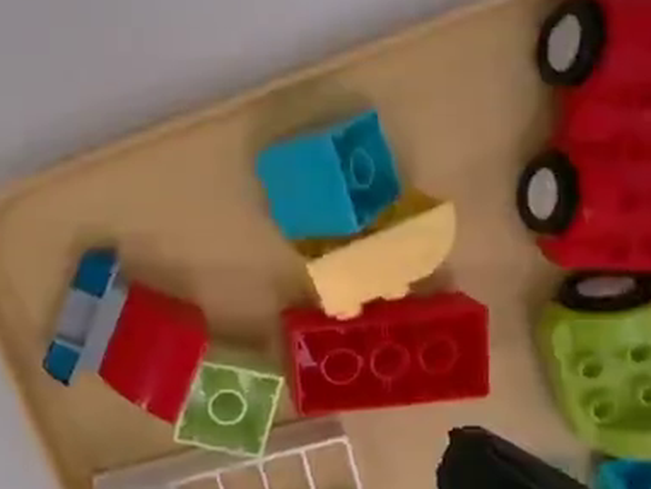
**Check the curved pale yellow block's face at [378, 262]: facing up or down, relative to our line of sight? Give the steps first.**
Normal (right, down, forward): [0.26, 0.24, -0.94]
Result: Down

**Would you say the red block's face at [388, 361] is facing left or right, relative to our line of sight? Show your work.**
Normal (right, down, forward): [0.25, 0.21, -0.95]
Result: Right

